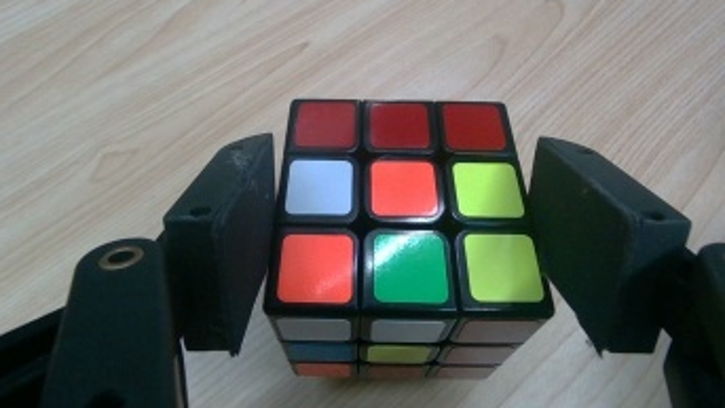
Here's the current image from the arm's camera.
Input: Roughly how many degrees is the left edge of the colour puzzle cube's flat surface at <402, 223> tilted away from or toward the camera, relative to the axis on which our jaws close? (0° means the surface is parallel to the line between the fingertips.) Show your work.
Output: Normal (right, down, forward): [0.02, -0.46, -0.89]
Line between the fingertips: [1.00, 0.00, 0.00]
Result: toward by 1 degree
